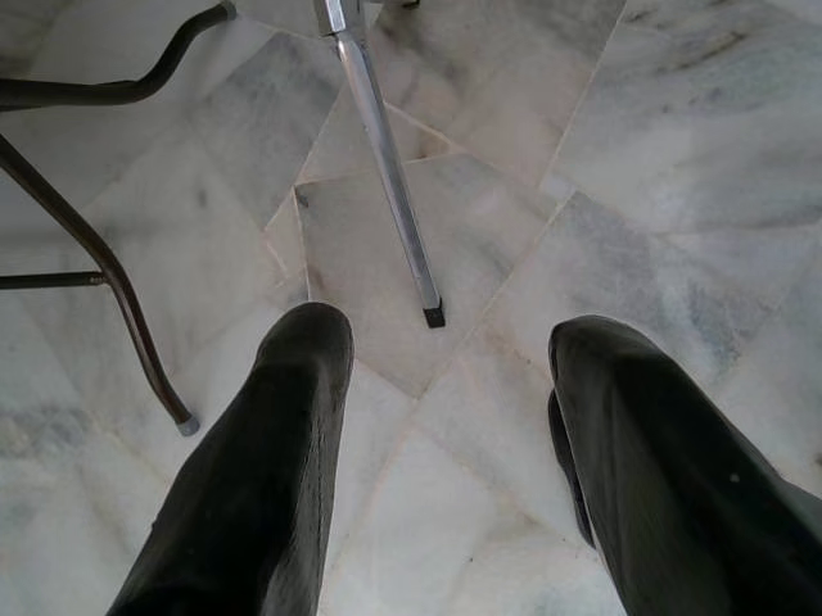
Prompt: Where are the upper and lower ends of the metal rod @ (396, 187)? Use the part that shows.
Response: (346, 29) and (440, 326)

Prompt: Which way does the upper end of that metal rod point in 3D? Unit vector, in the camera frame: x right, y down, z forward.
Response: (-0.22, -0.58, -0.79)

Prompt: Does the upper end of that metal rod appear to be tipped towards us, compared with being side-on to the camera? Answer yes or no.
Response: Yes.

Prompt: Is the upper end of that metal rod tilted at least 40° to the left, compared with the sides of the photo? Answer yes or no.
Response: No.

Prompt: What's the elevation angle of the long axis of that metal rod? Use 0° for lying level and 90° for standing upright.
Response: 62°.

